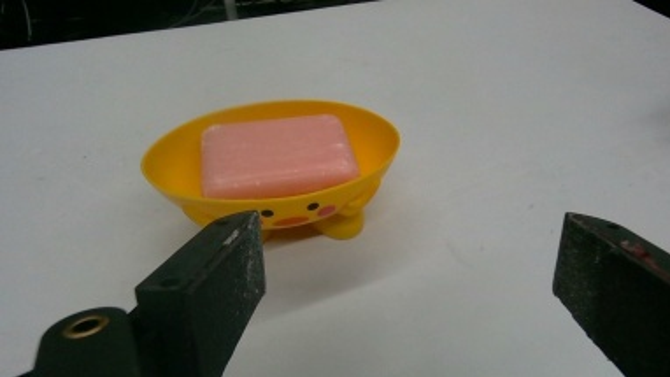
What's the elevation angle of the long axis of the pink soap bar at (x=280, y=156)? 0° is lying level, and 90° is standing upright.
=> 1°.
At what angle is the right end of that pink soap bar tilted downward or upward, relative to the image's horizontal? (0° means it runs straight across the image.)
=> 5° up.
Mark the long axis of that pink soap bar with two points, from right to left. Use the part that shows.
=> (x=356, y=149) and (x=197, y=164)
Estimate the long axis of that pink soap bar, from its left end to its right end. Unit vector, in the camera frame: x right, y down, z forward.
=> [0.99, -0.11, 0.13]
